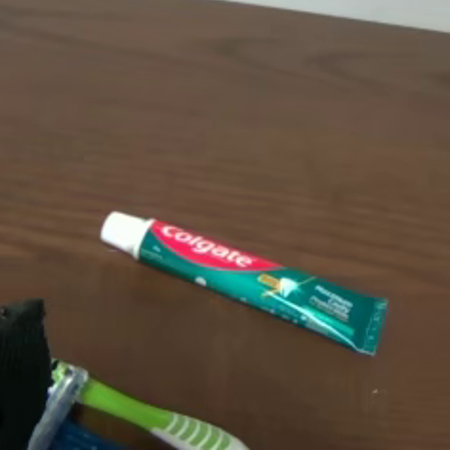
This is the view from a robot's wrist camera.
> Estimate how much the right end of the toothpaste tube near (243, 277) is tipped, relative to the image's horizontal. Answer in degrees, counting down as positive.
21
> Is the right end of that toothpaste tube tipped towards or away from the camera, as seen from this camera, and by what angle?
7 deg towards
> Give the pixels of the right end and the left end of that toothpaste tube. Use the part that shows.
(381, 329) and (104, 223)
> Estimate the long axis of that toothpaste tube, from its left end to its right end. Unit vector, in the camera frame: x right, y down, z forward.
(0.92, 0.36, -0.18)
